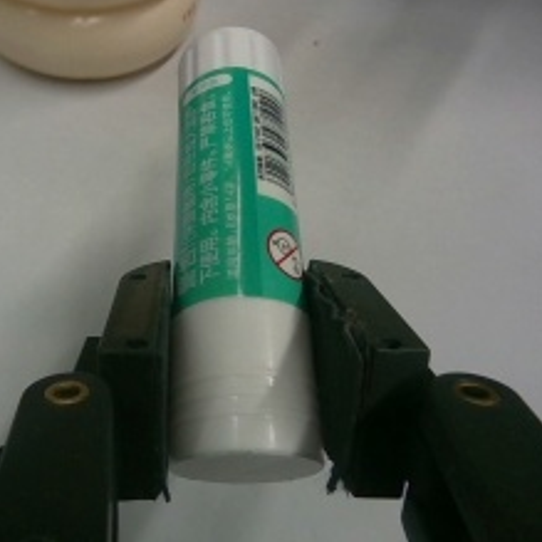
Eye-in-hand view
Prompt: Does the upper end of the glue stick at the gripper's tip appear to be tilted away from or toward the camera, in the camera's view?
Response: away

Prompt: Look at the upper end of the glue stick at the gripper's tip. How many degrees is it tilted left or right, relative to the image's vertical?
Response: 2° left

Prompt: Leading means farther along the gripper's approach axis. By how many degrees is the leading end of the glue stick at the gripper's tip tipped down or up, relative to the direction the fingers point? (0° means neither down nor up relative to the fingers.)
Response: 44° up

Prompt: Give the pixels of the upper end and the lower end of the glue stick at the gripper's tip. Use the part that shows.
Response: column 229, row 27 and column 242, row 481

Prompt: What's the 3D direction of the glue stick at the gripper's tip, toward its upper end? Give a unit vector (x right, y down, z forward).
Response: (-0.06, -0.86, 0.51)

